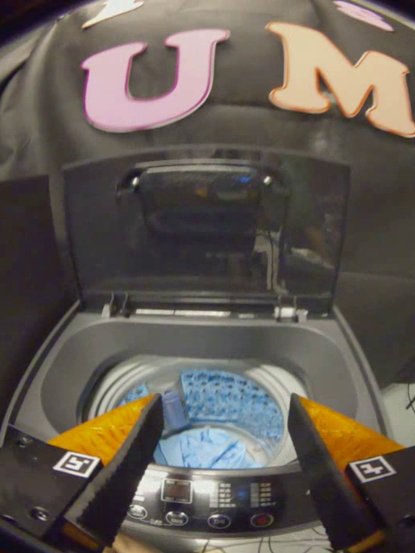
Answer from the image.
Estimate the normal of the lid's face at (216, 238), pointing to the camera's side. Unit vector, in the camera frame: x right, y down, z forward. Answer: [-0.10, 0.40, -0.91]
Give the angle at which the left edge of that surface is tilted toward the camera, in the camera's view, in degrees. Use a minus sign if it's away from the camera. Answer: -4
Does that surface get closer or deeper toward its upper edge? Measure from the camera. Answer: Closer.
